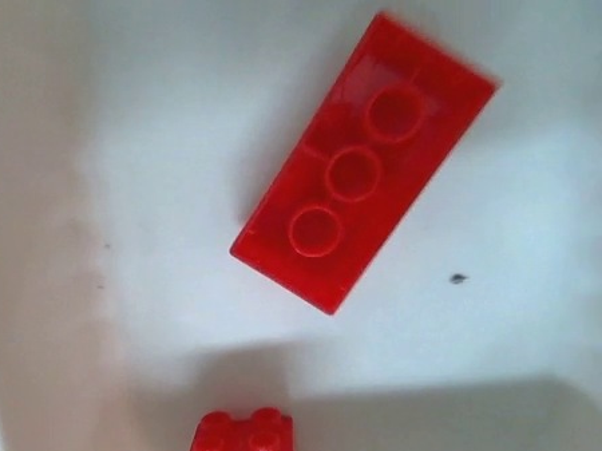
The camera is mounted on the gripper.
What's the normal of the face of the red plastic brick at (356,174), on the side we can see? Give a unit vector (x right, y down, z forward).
(0.04, 0.14, -0.99)
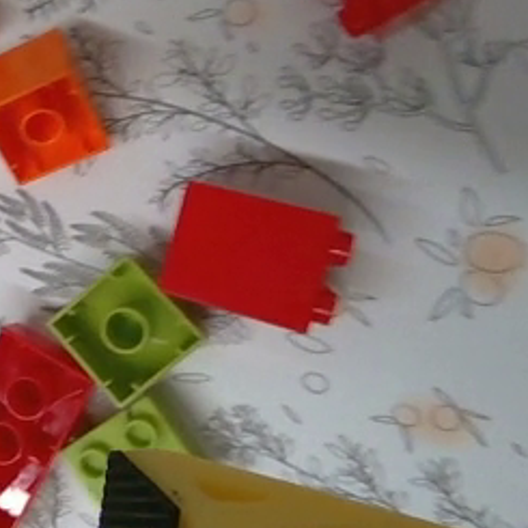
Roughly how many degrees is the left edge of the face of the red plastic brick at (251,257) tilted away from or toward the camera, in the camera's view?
0°
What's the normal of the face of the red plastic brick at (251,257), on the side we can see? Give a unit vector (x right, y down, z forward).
(0.02, 0.02, -1.00)
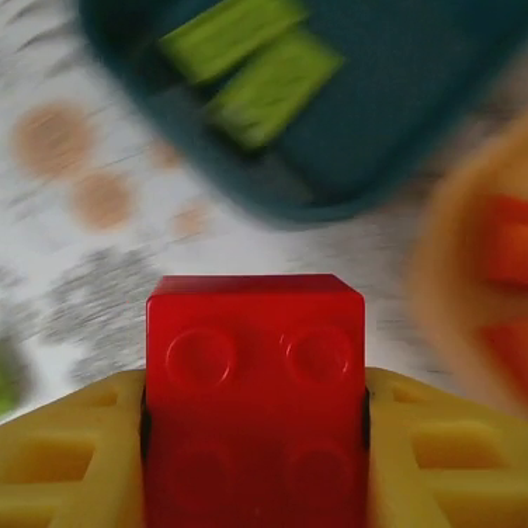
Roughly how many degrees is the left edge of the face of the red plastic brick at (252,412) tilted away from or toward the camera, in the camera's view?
4° toward
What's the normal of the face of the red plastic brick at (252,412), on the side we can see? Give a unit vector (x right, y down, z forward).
(0.09, -0.06, -0.99)
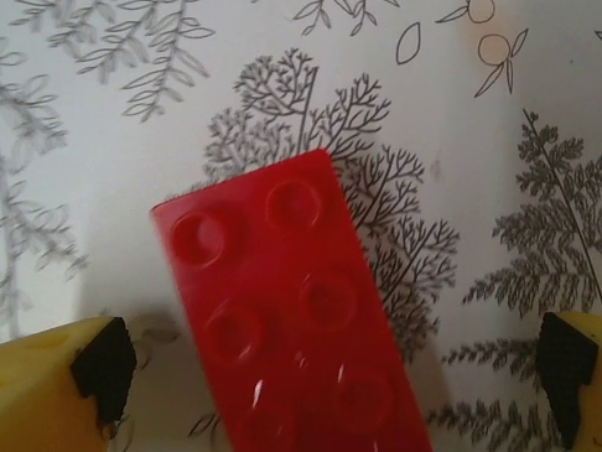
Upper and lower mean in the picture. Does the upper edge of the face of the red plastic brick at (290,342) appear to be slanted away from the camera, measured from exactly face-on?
No
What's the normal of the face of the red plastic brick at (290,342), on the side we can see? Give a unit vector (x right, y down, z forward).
(-0.07, 0.15, -0.99)
